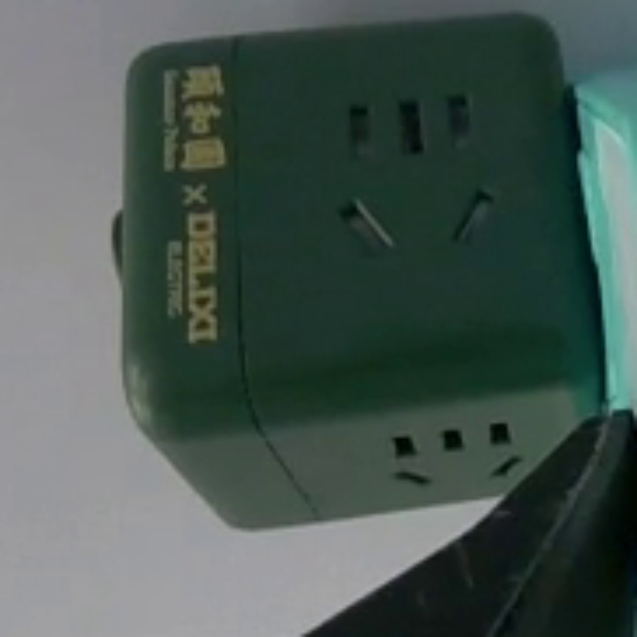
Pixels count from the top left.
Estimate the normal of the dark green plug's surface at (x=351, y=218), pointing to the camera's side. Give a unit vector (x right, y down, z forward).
[-0.24, -0.33, -0.91]

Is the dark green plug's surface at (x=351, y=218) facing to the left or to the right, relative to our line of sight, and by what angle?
To the left by 14°

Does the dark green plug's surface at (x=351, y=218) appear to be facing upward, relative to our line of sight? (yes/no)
Yes

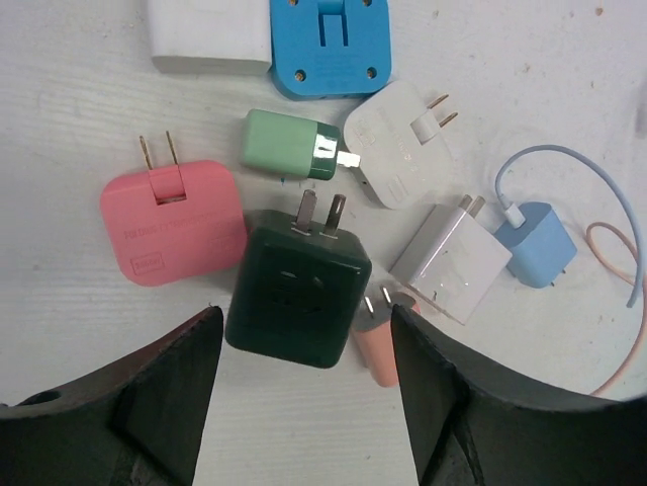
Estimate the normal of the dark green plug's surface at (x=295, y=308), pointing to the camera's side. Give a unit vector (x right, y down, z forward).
[0.12, 0.28, -0.95]

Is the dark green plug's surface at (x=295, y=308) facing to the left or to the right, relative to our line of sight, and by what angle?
To the right by 4°

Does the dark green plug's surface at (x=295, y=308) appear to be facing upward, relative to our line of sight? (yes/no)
No

